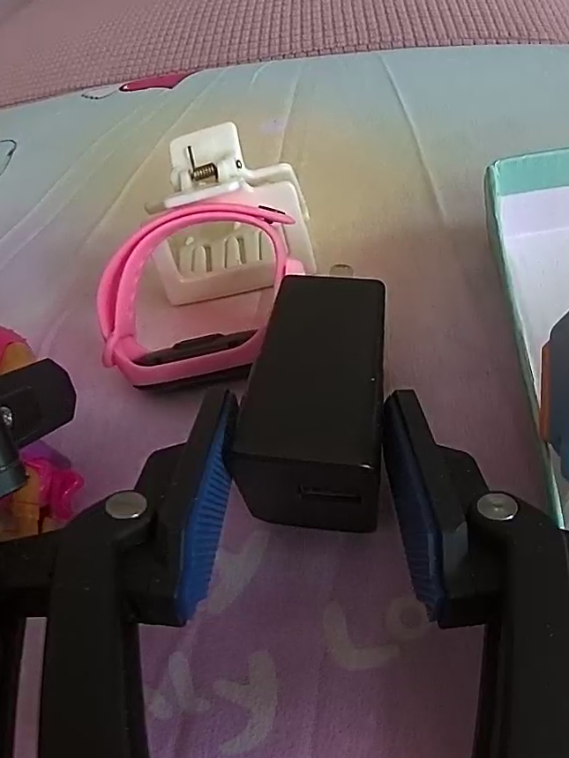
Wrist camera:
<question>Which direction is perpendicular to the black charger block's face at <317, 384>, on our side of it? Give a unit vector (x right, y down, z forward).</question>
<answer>x=-0.11, y=-0.57, z=-0.81</answer>
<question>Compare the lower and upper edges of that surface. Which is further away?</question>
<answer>the upper edge</answer>
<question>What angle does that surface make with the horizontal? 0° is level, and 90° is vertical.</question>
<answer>9°</answer>
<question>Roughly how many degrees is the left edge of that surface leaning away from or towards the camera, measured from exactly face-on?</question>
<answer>4° away from the camera</answer>
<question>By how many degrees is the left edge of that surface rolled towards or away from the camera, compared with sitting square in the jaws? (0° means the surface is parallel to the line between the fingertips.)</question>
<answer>5° away from the camera</answer>
